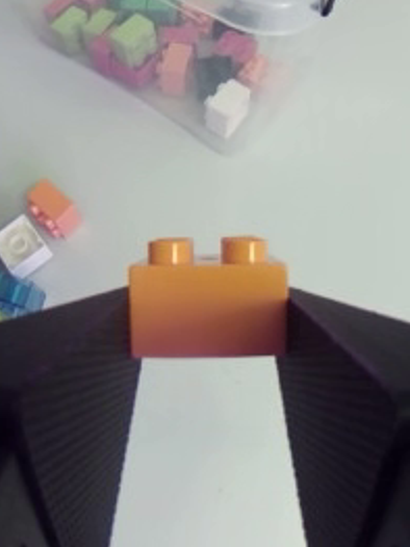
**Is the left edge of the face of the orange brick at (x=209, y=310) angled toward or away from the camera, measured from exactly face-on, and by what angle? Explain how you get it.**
Normal (right, down, forward): [-0.02, 0.14, -0.99]
Result: 0°

